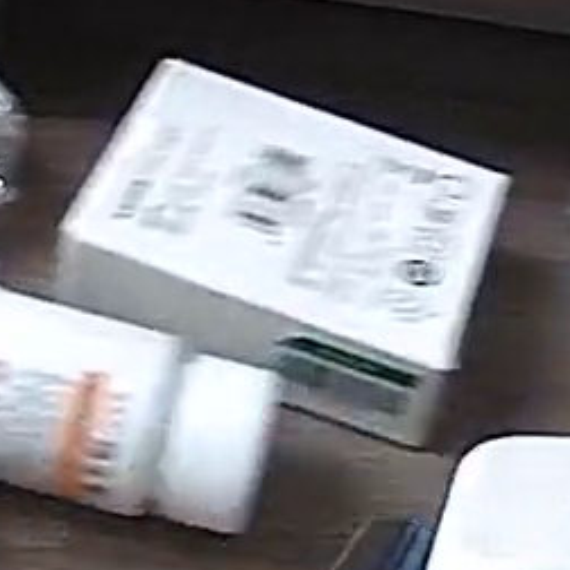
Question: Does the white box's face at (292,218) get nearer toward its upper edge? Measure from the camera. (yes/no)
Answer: No.

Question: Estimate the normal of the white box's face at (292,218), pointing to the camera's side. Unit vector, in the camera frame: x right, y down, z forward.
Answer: x=0.17, y=-0.67, z=-0.72

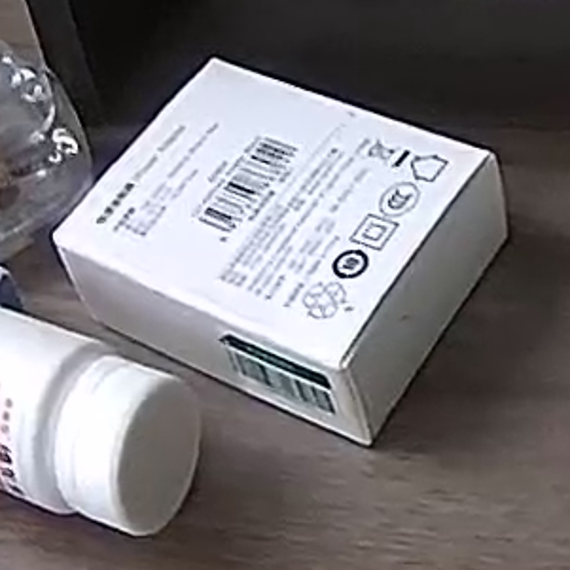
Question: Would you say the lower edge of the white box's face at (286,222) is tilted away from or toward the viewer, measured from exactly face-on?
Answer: Toward.

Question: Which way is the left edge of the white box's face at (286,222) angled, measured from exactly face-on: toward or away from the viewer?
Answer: Away.

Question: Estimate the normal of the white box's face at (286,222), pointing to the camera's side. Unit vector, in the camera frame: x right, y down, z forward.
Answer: x=-0.24, y=-0.64, z=-0.73

